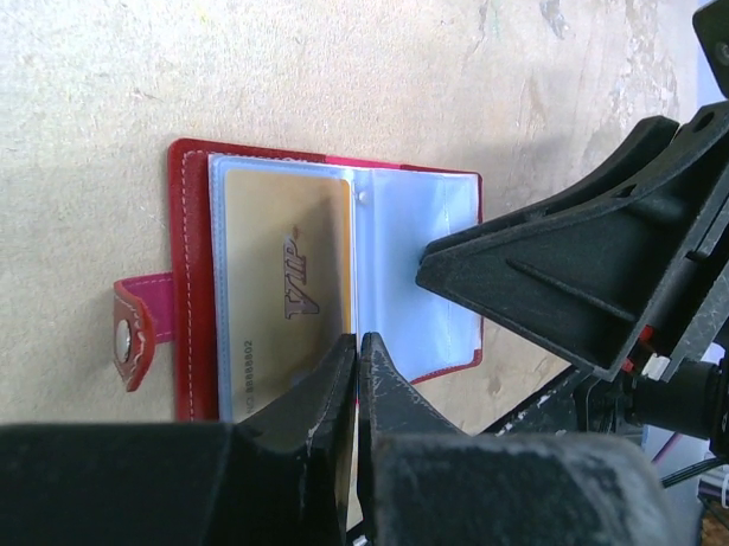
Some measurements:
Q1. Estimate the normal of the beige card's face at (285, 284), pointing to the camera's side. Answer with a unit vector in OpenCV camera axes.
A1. (0.65, 0.06, -0.76)

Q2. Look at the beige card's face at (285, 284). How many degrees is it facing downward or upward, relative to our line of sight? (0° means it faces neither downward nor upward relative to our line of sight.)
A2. Down by 6°.

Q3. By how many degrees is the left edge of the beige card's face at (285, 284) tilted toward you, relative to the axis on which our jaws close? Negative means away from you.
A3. 42

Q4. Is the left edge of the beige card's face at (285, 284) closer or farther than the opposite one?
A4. Closer.

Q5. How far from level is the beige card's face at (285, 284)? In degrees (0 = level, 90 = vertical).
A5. 1°.

